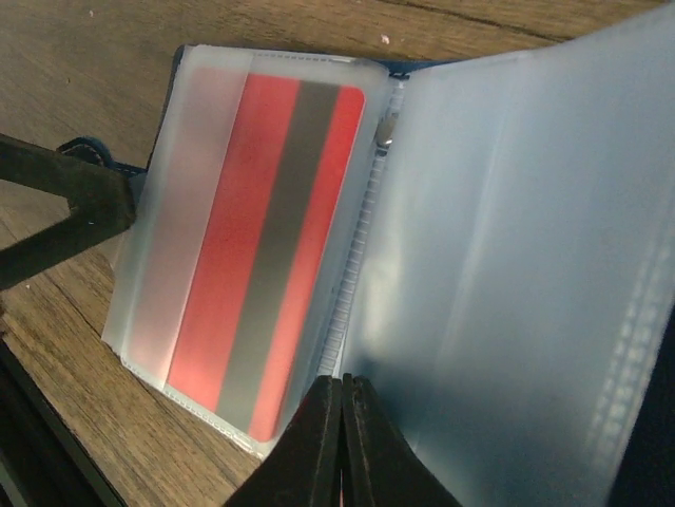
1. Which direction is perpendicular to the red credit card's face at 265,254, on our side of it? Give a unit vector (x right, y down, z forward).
x=-0.45, y=-0.01, z=-0.89
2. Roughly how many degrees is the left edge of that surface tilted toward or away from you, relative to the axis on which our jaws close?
away by 26°
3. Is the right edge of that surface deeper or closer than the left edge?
closer
